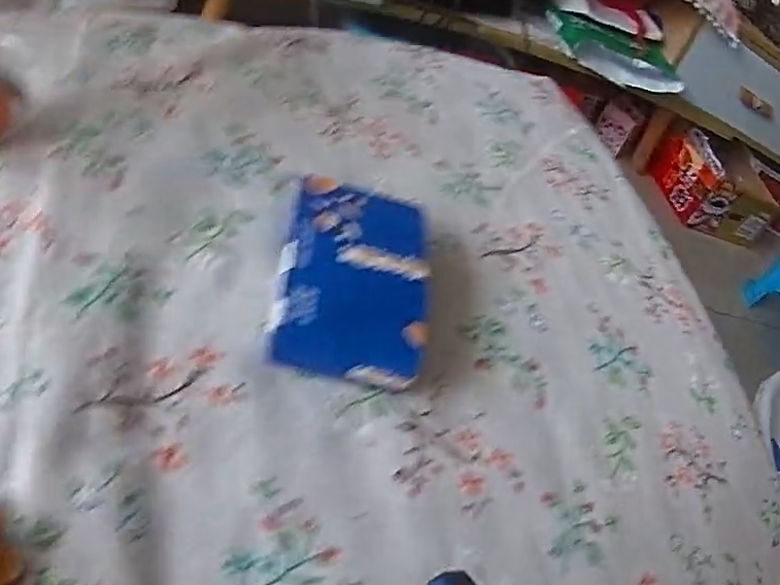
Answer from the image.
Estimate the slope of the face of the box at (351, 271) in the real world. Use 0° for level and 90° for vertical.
3°
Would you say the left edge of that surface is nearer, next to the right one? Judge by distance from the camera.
Yep
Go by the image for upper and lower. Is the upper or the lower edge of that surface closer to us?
Lower
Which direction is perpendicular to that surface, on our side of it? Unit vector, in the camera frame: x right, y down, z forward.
x=0.33, y=-0.62, z=-0.71
